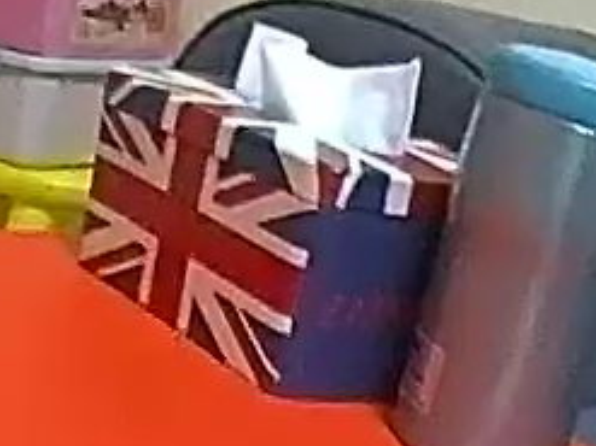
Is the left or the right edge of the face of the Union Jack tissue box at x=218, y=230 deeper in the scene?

the left edge

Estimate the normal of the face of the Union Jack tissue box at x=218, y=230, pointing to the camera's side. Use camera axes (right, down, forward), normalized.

(-0.80, -0.04, -0.60)

